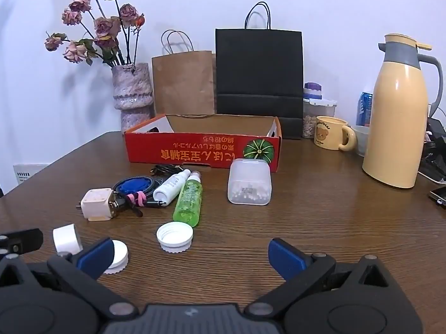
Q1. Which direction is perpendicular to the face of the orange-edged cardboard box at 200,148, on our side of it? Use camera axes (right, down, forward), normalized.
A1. x=-0.18, y=0.42, z=-0.89

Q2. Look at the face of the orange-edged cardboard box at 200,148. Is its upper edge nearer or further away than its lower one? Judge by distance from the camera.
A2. Nearer

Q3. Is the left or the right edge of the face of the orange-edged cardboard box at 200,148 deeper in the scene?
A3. Left

